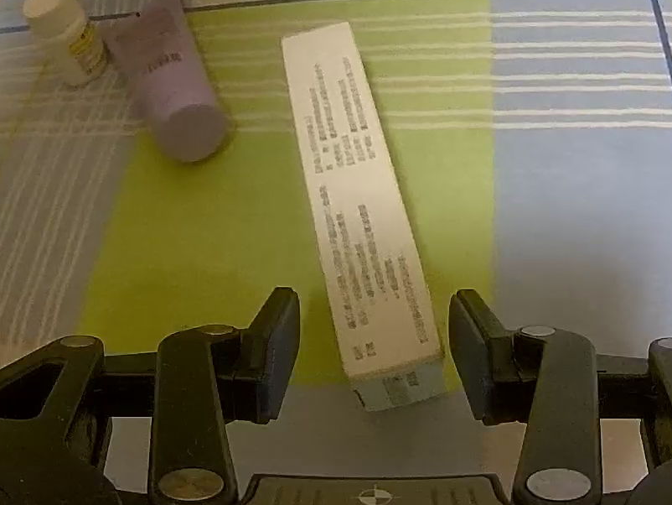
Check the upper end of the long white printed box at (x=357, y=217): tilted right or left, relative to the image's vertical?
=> left
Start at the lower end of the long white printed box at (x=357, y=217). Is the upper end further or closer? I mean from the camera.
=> further
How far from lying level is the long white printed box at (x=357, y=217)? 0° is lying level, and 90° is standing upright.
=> 1 degree
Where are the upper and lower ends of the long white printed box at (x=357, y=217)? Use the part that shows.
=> (x=312, y=29) and (x=403, y=404)
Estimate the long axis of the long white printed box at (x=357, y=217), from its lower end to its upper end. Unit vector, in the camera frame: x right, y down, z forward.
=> x=-0.19, y=-0.87, z=0.45
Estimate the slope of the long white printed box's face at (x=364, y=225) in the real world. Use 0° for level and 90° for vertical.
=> 1 degree
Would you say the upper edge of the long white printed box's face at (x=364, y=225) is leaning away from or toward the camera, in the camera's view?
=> away from the camera
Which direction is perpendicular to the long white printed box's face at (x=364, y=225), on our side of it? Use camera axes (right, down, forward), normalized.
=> x=-0.18, y=-0.42, z=-0.89
